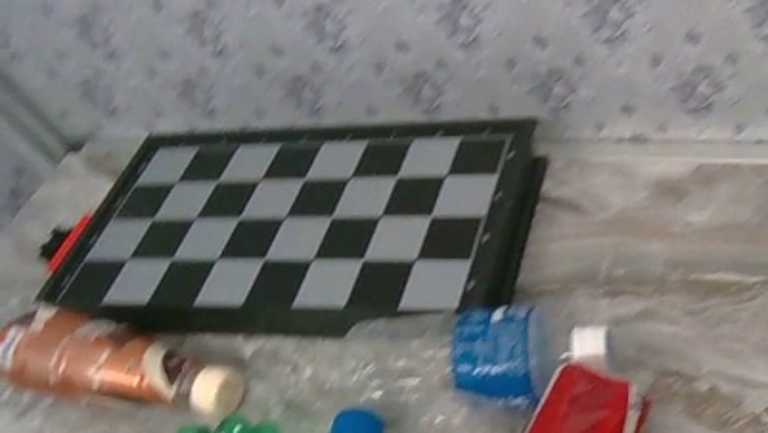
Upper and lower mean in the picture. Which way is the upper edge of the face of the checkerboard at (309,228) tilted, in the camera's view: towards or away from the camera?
away
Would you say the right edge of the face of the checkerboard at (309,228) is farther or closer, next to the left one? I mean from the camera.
closer
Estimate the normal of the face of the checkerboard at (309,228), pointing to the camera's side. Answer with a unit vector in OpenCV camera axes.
(-0.39, -0.66, -0.65)
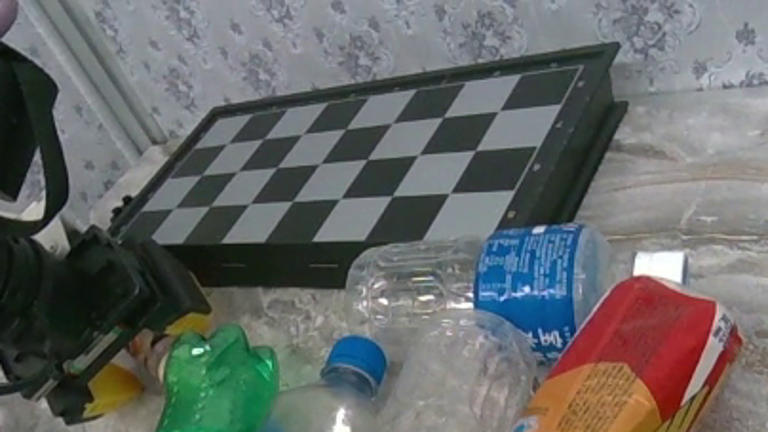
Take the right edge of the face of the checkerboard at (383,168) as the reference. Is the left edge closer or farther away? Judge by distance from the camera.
farther away
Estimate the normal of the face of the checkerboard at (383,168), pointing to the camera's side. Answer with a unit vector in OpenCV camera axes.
(-0.37, -0.78, -0.51)
